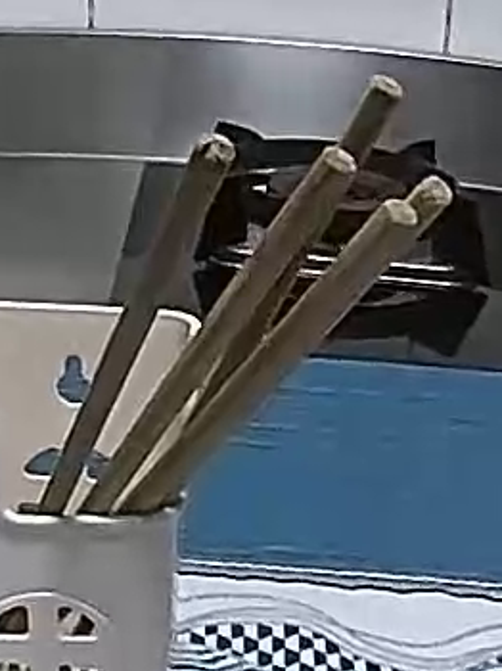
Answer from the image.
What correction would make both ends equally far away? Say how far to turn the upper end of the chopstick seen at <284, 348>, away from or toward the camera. Turn it 42° away from the camera
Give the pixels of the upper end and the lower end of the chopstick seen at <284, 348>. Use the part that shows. <441, 178> and <126, 519>
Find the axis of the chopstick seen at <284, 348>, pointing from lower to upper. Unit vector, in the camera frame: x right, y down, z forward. [0.50, -0.57, -0.65]
